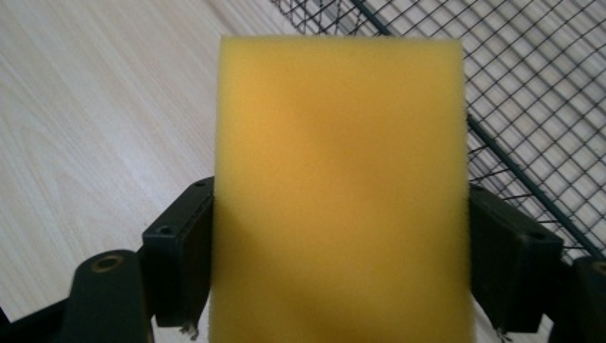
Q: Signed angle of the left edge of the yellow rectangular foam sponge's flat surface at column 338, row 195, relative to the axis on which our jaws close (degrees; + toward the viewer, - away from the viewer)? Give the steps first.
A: Normal (right, down, forward): x=0.02, y=-0.08, z=-1.00
Line between the fingertips: x=1.00, y=0.01, z=0.01
Result: 1
